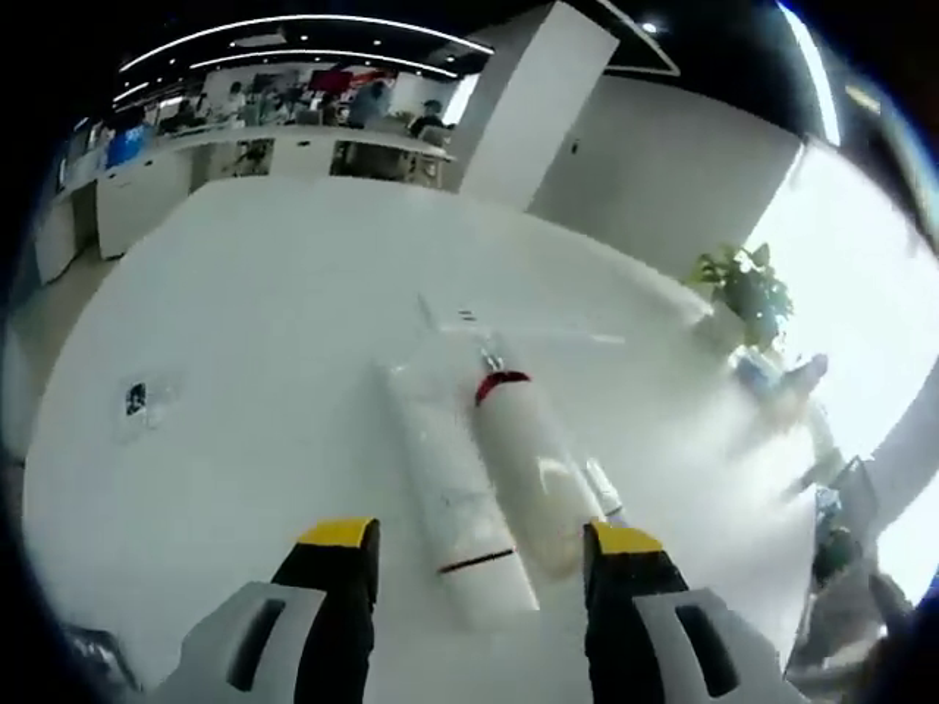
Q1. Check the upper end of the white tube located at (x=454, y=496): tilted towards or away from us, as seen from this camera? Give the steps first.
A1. Ends: upper (x=406, y=367); lower (x=510, y=620)
Axis, lower to upper (right, down, forward): (-0.35, -0.58, 0.74)
Result: Away

